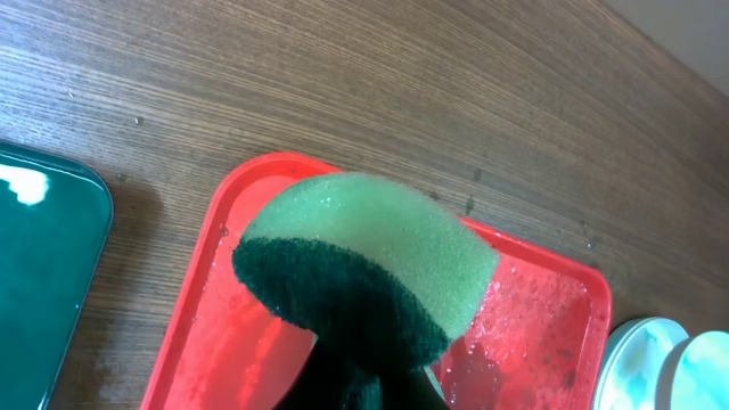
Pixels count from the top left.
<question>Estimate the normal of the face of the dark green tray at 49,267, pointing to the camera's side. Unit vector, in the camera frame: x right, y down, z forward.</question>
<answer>[0.41, 0.03, -0.91]</answer>
